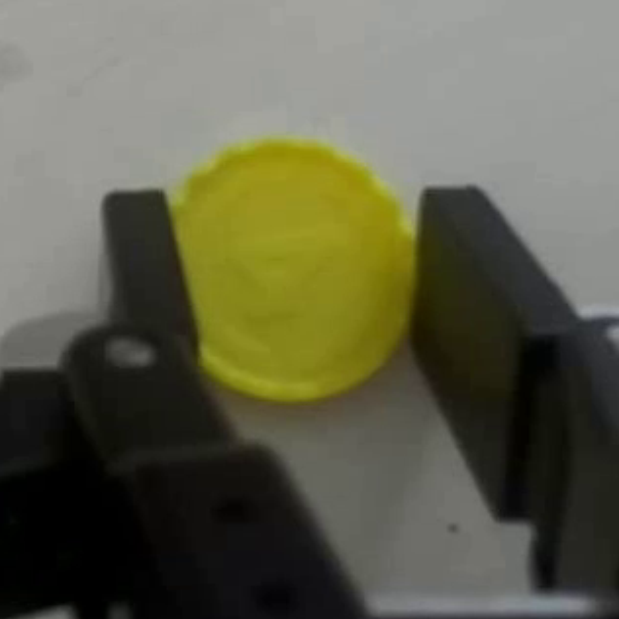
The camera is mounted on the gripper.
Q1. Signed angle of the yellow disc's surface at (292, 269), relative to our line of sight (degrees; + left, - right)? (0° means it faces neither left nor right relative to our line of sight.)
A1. -5

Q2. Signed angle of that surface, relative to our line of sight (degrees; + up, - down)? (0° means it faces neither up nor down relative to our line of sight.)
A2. 8

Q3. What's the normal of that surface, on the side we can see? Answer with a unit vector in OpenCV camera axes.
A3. x=0.11, y=-0.10, z=-0.99

